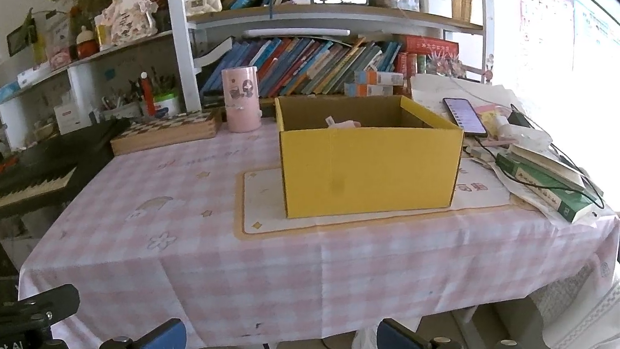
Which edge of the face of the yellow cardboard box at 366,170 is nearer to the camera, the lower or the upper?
The upper edge.
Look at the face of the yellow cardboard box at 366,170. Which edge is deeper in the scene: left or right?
The right edge.
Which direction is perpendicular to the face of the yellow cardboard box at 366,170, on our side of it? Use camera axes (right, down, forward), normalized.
[0.12, 0.43, -0.89]
